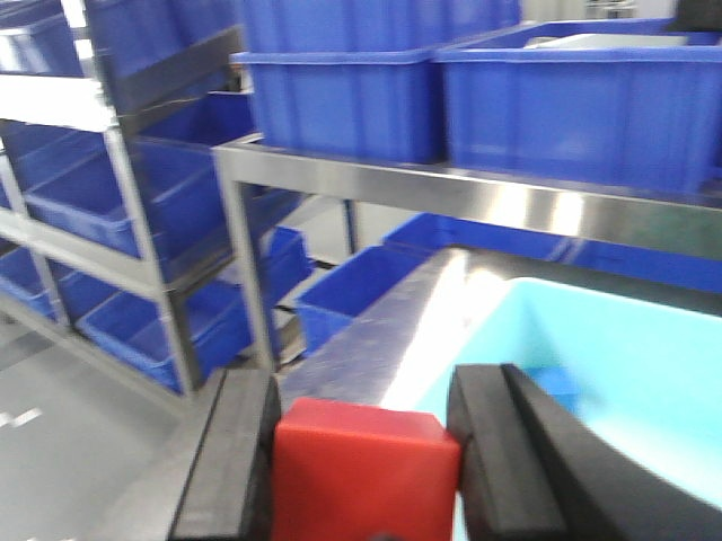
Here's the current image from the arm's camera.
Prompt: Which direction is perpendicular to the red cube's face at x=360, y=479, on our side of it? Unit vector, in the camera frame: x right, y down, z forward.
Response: x=-0.06, y=0.20, z=-0.98

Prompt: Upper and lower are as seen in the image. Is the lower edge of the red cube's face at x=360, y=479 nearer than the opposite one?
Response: no

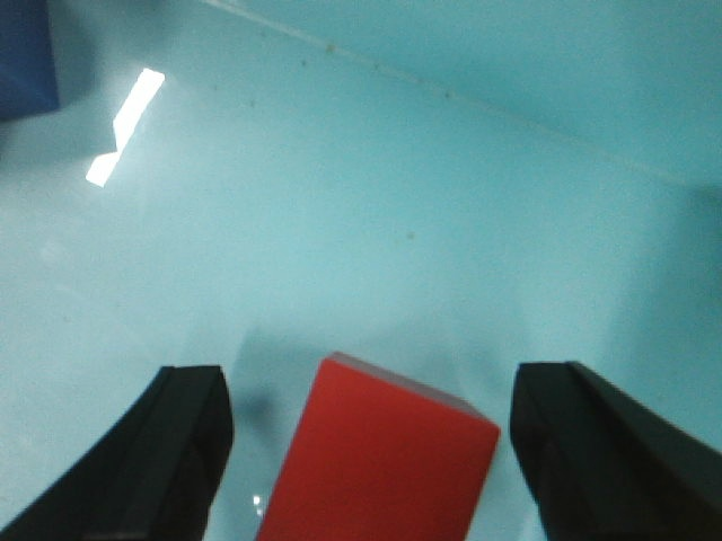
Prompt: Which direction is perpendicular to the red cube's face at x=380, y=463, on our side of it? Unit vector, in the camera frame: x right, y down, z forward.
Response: x=-0.02, y=-0.11, z=-0.99

